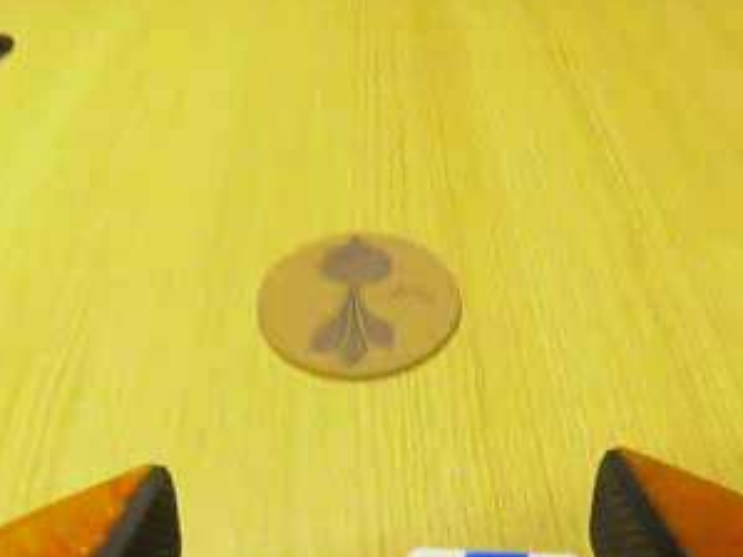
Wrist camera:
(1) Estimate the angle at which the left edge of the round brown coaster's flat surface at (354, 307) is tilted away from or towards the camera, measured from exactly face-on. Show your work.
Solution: Normal (right, down, forward): [-0.01, -0.66, -0.75]
Result: away from the camera by 2 degrees
